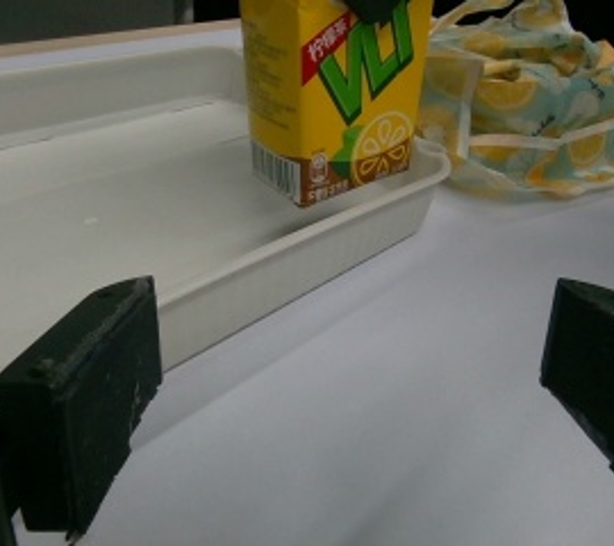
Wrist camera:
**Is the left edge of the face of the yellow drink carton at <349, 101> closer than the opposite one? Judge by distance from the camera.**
yes

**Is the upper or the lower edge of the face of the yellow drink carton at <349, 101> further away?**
lower

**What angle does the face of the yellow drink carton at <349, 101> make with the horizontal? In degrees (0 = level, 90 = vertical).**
81°

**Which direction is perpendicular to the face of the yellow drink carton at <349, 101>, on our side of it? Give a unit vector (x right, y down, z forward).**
(0.52, 0.49, -0.69)

